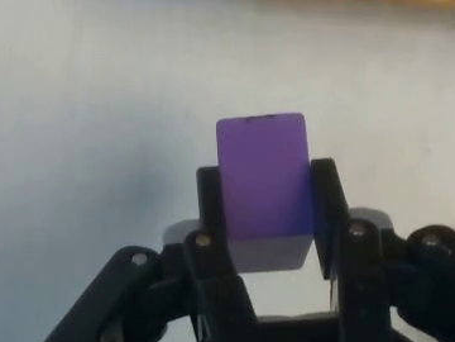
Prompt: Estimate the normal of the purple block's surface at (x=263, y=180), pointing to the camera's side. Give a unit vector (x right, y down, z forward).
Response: x=-0.01, y=-0.43, z=-0.90

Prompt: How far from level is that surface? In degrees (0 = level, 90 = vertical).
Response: 42 degrees

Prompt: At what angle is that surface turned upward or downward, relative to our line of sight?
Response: 25 degrees up

